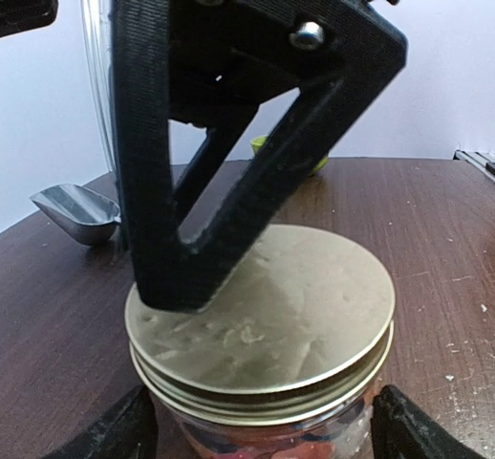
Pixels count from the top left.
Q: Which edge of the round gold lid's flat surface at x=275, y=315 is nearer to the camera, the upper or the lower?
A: Lower.
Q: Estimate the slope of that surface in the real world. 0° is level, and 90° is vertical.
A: 1 degree.
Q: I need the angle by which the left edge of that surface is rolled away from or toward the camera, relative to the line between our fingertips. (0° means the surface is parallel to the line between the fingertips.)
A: Away by 7 degrees.
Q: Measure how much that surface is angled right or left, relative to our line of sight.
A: Left by 8 degrees.
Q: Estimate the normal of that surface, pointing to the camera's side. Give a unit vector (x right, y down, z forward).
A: (-0.13, -0.90, -0.41)
